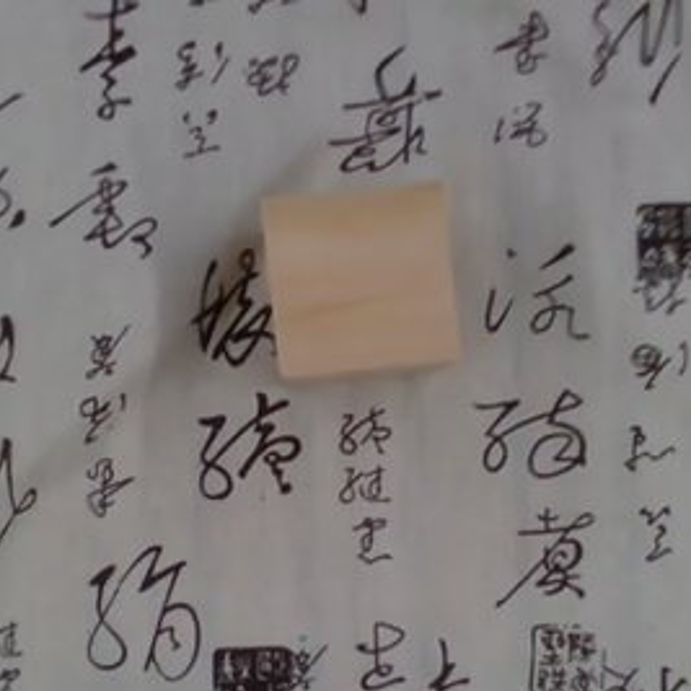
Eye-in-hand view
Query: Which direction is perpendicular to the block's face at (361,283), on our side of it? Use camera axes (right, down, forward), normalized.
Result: x=0.06, y=-0.09, z=-0.99
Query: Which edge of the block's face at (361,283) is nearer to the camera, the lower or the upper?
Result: The lower edge
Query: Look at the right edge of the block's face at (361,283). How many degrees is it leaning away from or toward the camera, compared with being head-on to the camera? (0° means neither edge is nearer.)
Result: 5 degrees away from the camera
